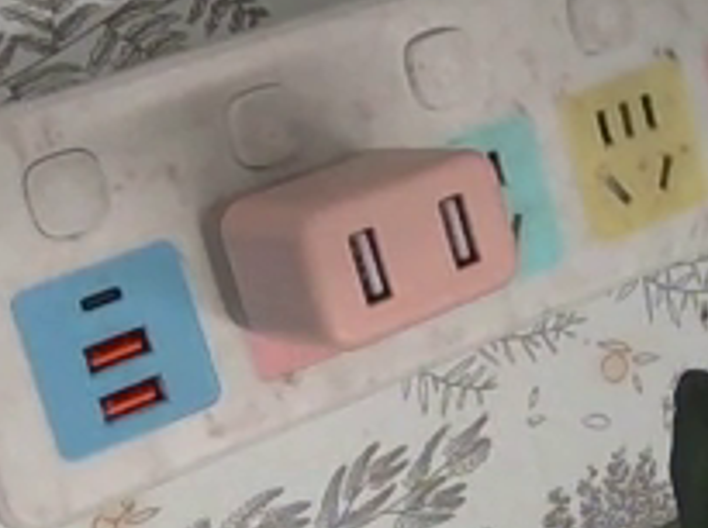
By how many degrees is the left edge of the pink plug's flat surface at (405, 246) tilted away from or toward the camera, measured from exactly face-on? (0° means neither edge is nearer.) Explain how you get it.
Normal (right, down, forward): x=0.47, y=0.05, z=-0.88
Result: Toward by 30°
